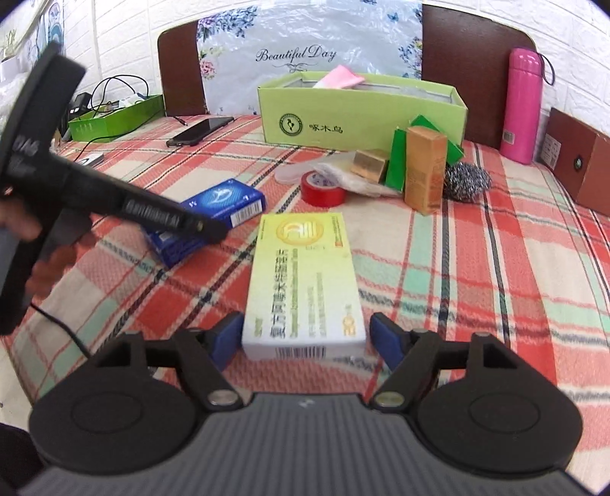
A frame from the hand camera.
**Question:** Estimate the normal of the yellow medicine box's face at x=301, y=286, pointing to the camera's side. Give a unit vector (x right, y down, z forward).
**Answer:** x=-0.02, y=-0.76, z=-0.65

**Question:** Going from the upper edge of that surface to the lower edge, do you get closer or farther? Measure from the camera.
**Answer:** Closer

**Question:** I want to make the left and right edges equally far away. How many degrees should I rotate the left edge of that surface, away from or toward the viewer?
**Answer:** Turn it 2° toward the viewer

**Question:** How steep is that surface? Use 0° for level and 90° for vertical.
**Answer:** 1°

